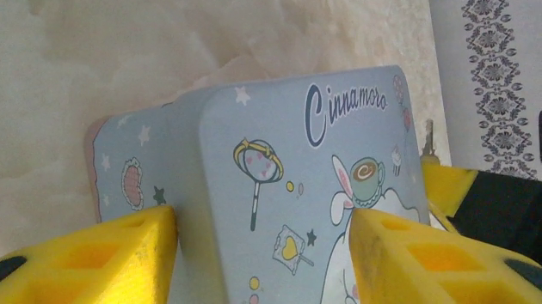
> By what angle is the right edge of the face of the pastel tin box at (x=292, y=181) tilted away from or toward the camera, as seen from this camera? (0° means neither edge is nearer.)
Away by 55 degrees
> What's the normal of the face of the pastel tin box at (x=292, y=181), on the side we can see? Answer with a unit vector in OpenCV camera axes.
(0.79, 0.00, -0.62)
